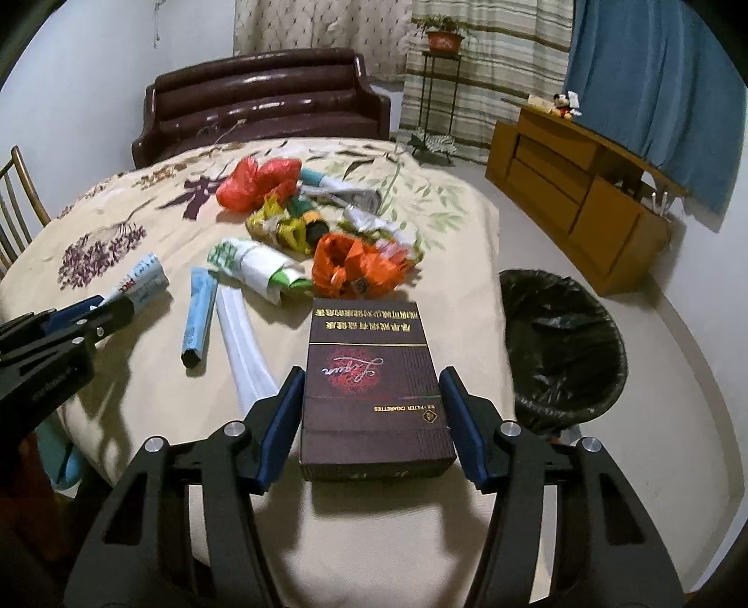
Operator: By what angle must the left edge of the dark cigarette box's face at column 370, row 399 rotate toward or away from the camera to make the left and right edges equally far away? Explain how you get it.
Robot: Normal (right, down, forward): x=0.09, y=-0.76, z=-0.64
Result: Turn it 5 degrees away from the camera
